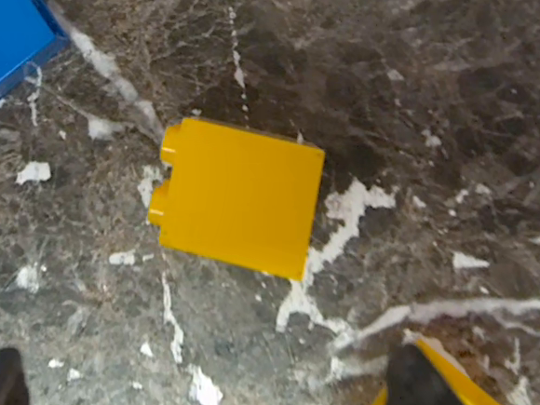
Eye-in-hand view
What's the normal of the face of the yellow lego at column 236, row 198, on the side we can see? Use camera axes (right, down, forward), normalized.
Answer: x=0.02, y=0.15, z=-0.99
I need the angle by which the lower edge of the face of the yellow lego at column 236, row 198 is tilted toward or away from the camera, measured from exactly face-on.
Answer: away by 8°
